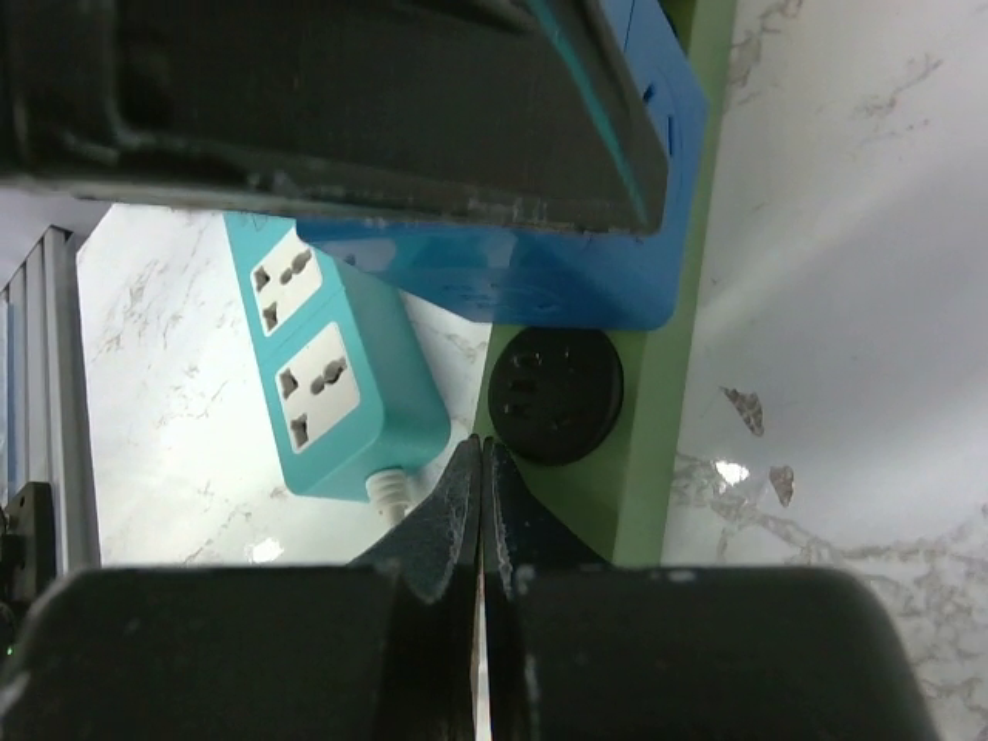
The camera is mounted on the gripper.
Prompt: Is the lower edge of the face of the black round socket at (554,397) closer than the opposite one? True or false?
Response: true

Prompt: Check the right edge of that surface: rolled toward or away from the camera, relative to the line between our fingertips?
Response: toward the camera

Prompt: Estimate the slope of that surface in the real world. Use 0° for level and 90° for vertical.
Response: 2°

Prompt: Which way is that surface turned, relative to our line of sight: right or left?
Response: left

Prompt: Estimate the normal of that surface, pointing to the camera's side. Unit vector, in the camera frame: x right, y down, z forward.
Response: [-0.53, -0.22, -0.82]

